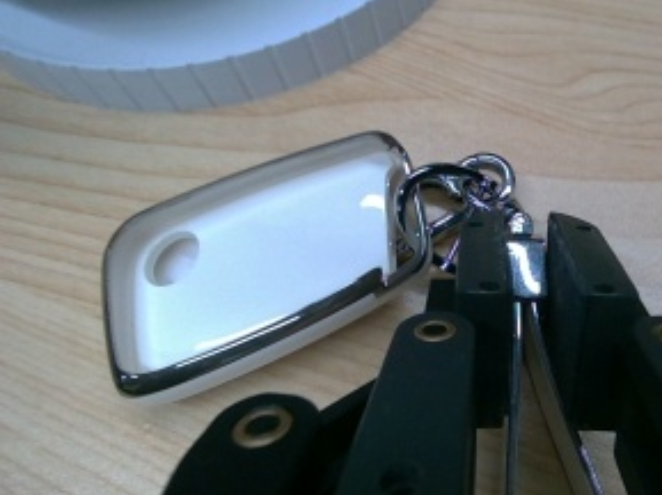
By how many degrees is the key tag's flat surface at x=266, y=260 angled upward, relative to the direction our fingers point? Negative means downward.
42
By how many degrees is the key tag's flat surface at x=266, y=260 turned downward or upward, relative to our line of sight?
23 degrees upward.
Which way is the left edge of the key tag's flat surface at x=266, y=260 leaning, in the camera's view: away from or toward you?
Away from me.
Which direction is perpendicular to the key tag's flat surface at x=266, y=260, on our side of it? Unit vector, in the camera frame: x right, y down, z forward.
[-0.24, -0.39, -0.89]
